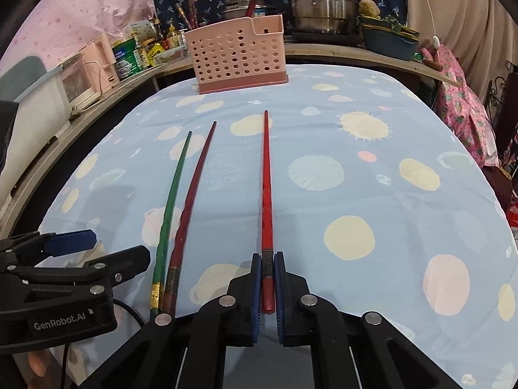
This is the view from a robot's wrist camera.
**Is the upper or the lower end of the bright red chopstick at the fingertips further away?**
Upper.

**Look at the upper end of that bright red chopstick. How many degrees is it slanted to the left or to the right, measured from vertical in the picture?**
Left by 1 degree.

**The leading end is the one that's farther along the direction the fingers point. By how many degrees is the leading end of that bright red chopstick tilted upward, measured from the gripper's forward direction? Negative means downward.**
34

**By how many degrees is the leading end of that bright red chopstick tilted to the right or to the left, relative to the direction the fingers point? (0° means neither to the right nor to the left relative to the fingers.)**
Left by 1 degree.

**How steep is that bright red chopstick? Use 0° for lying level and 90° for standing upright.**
2 degrees.

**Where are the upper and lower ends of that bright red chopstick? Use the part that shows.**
265,110 and 268,314

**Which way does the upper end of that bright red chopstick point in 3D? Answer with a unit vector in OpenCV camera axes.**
[0.02, -0.71, 0.71]

